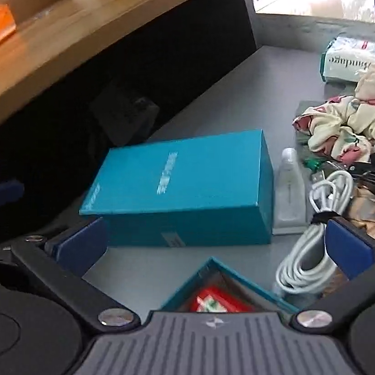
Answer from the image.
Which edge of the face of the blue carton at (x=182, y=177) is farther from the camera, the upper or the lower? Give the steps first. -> Normal (right, down, forward): x=-0.33, y=-0.65, z=-0.69
Result: the upper edge
